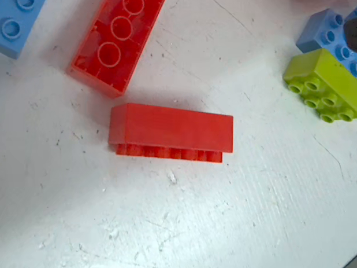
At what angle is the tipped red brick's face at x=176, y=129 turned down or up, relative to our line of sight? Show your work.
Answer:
Normal (right, down, forward): (0.43, -0.04, -0.90)
Result: Up by 3 degrees
